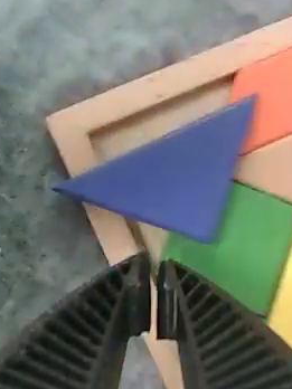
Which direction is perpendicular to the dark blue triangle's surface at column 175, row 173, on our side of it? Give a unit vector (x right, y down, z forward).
x=0.07, y=-0.13, z=-0.99
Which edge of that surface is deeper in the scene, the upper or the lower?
Upper
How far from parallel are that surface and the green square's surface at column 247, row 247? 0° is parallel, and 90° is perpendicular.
8 degrees
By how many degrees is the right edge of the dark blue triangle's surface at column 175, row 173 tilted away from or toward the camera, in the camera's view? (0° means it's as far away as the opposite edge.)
Away by 8 degrees
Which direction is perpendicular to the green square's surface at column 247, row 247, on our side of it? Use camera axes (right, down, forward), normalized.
x=0.00, y=-0.02, z=-1.00
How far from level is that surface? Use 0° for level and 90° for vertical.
6 degrees
